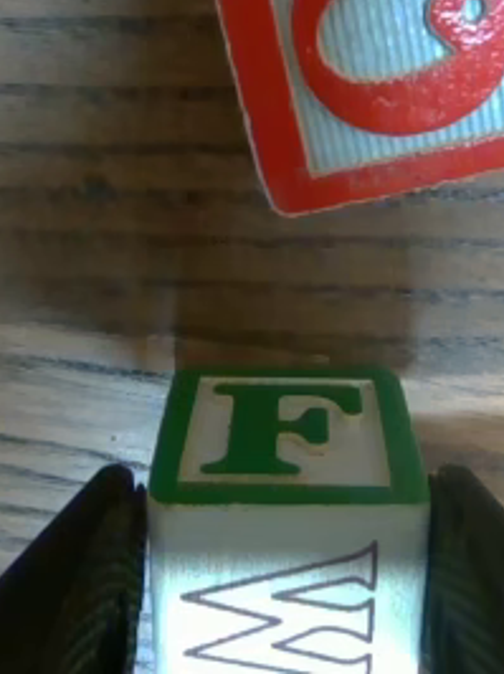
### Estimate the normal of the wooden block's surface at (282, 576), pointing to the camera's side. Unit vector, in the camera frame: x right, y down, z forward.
[-0.02, 0.37, -0.93]

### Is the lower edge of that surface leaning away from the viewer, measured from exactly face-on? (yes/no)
Yes.

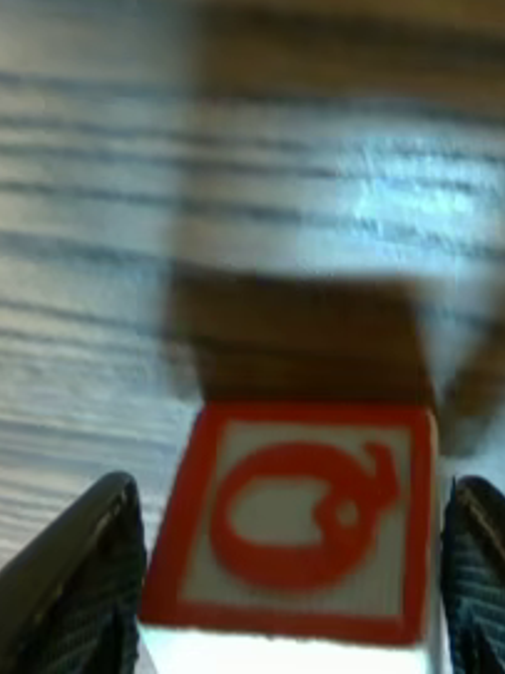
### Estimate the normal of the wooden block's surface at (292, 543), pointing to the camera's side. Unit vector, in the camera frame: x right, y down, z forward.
[-0.15, -0.64, -0.75]

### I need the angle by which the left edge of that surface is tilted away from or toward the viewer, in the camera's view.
8 degrees away.

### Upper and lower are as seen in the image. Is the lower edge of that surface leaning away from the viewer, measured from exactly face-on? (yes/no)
No.

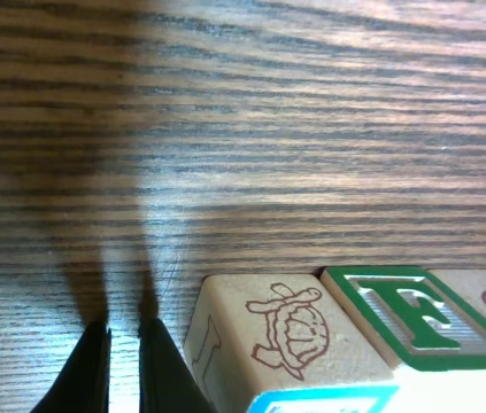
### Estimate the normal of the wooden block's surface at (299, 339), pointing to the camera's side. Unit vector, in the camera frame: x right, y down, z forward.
[0.23, -0.84, -0.48]

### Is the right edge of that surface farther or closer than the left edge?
Farther.

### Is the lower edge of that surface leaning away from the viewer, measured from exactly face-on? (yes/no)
No.

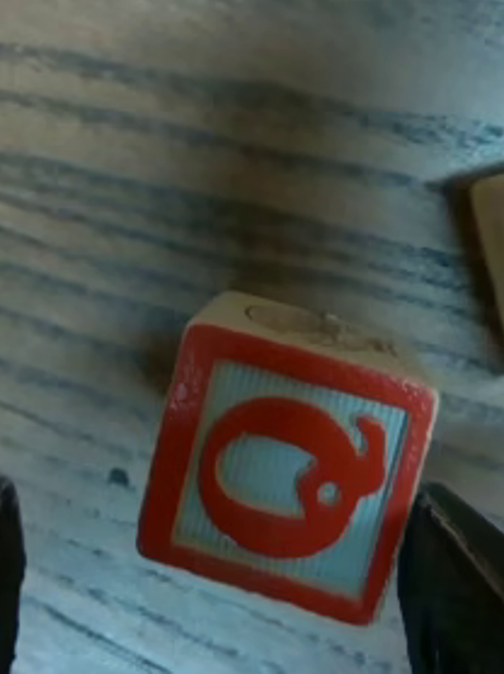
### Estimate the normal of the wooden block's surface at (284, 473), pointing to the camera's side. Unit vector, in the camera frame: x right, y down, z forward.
[-0.09, 0.16, -0.98]

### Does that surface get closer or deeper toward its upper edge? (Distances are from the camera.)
Closer.

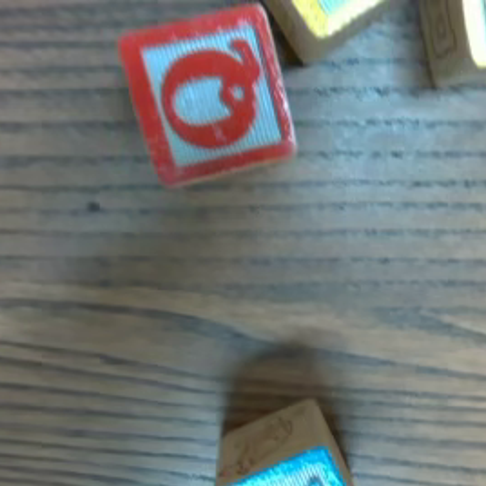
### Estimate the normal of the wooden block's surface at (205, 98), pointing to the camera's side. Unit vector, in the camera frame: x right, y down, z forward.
[-0.04, 0.11, -0.99]

